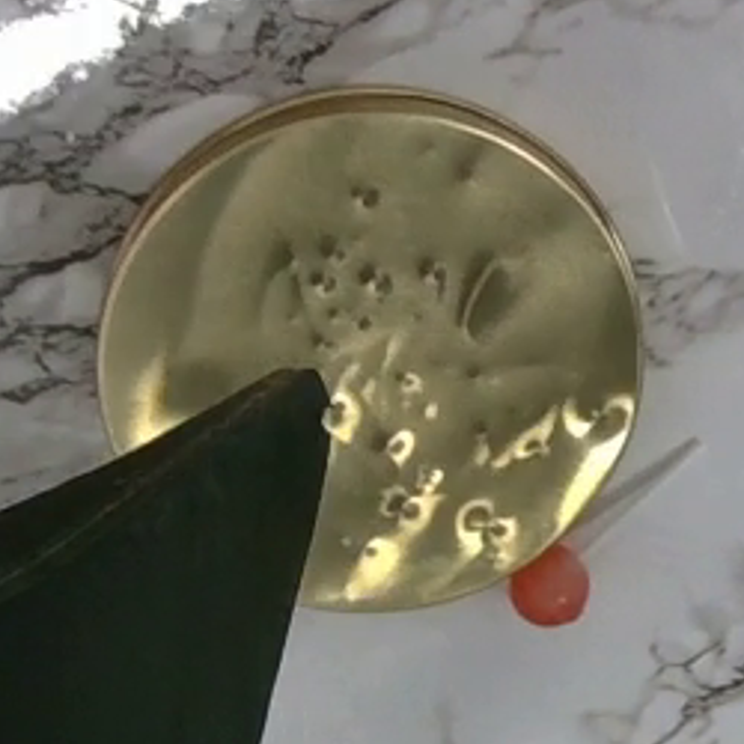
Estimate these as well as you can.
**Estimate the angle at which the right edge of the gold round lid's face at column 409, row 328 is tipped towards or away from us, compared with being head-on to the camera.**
2° away from us

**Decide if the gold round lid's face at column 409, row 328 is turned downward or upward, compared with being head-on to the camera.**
downward

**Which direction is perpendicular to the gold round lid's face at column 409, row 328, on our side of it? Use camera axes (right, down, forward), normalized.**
[0.01, 0.34, -0.94]

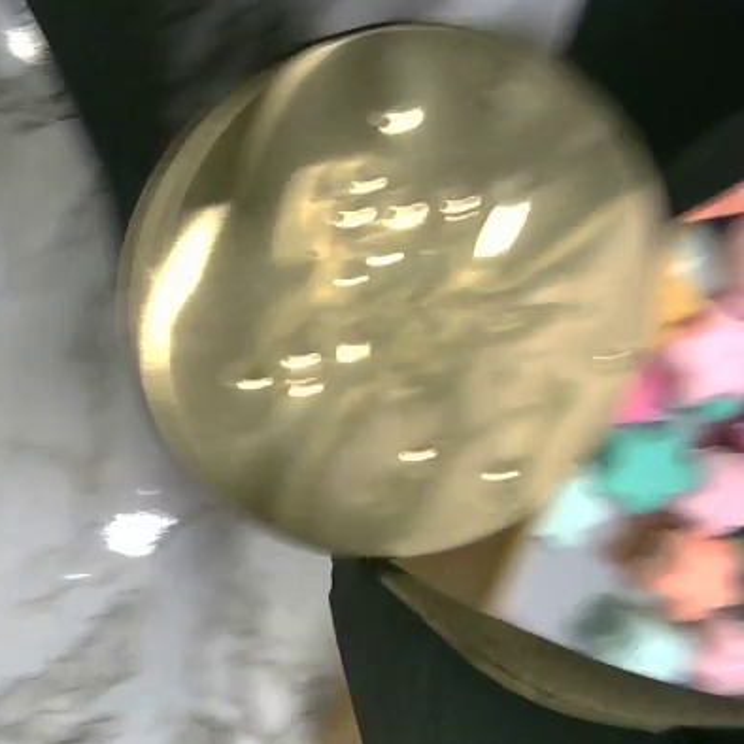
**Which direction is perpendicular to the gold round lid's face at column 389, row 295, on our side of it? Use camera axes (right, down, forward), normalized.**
[0.28, 0.19, -0.94]

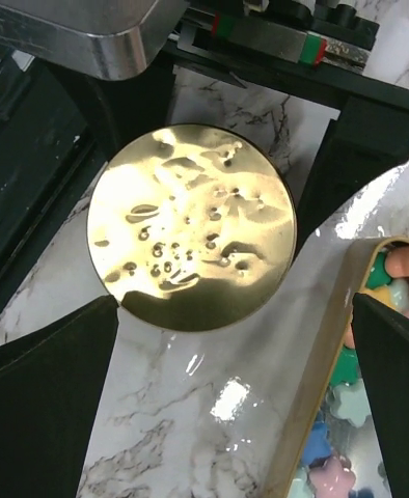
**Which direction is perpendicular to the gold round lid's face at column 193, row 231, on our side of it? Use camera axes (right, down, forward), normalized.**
[-0.15, 0.00, -0.99]

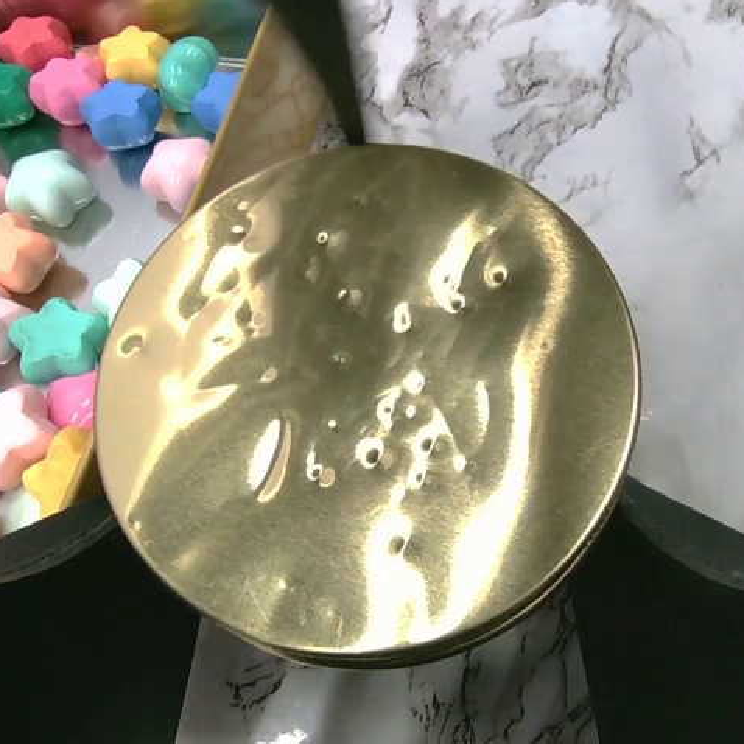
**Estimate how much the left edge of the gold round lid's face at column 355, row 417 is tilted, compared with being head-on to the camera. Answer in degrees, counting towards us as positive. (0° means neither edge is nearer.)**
-8

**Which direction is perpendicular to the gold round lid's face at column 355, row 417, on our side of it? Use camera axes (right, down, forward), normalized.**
[-0.10, -0.39, -0.92]

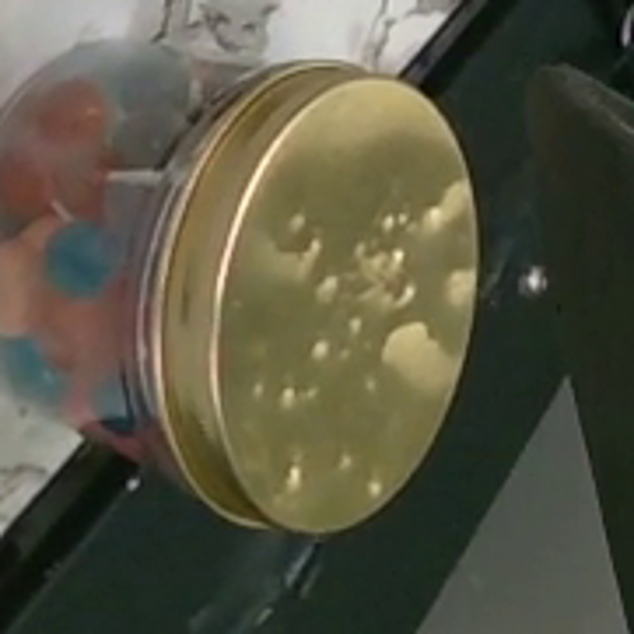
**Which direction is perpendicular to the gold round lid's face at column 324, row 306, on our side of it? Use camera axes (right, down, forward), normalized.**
[0.80, 0.19, -0.58]

